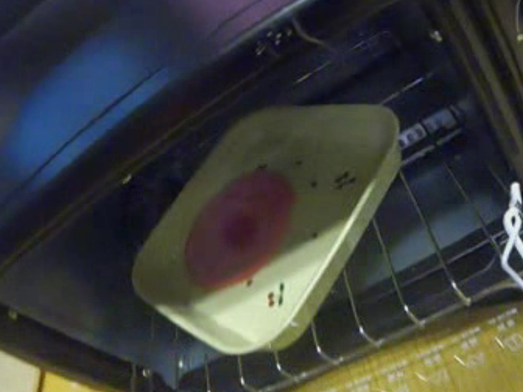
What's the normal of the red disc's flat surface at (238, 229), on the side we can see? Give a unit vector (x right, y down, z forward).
(-0.58, -0.54, -0.61)
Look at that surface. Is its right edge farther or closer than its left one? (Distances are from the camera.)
Closer.
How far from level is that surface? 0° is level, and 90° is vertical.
2 degrees.
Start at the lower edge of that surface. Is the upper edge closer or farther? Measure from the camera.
Farther.
